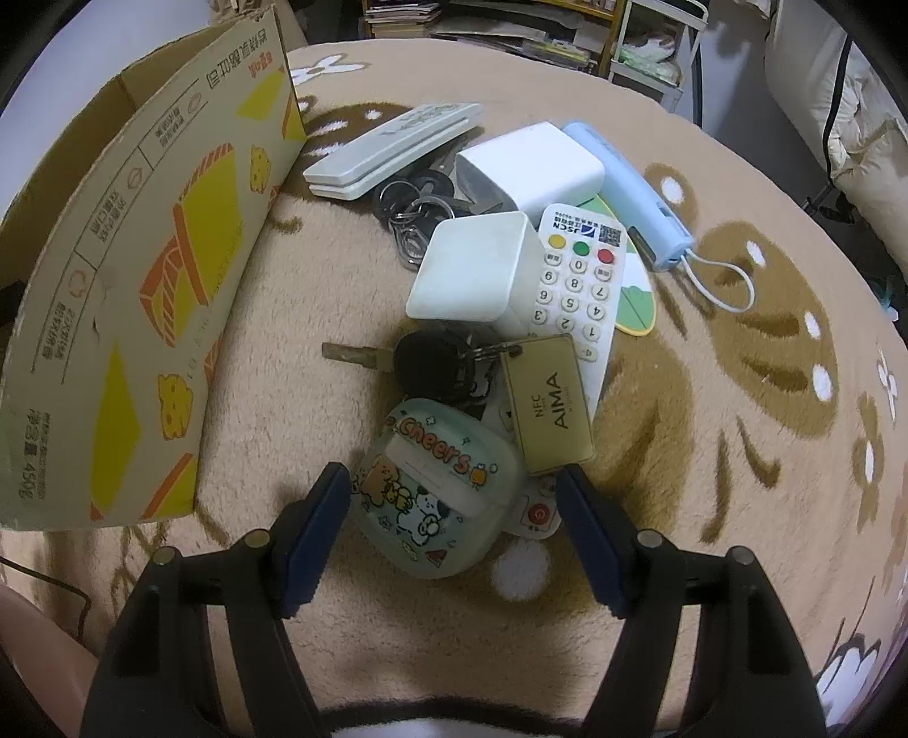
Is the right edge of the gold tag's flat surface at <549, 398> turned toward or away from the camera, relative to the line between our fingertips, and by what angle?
2 deg toward.

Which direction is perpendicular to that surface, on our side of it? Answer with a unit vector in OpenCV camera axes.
(-0.02, -0.18, -0.98)

